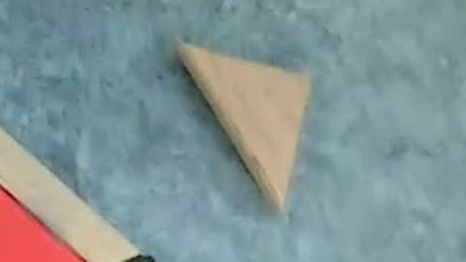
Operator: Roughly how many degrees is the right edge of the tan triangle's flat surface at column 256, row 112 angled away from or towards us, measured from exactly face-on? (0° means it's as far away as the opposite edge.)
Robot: 11 degrees away from us
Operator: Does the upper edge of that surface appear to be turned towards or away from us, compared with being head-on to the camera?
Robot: Away from us
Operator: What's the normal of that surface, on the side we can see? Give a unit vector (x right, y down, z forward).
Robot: x=0.16, y=-0.17, z=-0.97
